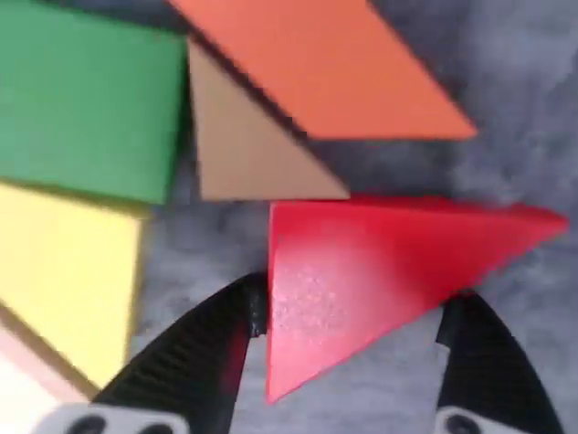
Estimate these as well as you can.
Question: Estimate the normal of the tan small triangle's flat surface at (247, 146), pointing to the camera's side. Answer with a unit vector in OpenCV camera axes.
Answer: x=0.03, y=0.48, z=-0.88

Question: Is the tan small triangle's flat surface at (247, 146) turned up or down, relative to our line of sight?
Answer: Down.

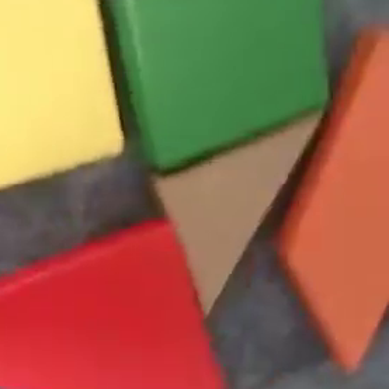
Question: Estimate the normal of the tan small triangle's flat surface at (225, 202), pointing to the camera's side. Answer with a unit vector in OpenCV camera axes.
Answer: x=0.33, y=0.23, z=-0.92

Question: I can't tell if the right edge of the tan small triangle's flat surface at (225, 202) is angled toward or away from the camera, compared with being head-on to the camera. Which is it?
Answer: Away from the camera.

